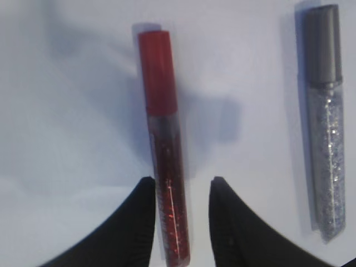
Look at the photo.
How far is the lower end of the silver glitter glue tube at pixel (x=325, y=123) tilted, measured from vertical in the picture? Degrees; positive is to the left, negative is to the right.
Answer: -3
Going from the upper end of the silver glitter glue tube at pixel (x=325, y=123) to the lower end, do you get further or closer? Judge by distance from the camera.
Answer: Further.
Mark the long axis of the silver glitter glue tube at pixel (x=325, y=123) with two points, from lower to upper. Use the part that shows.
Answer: (x=332, y=242) and (x=319, y=7)
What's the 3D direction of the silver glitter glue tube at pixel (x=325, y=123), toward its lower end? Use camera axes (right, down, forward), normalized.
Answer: x=0.26, y=0.87, z=0.43
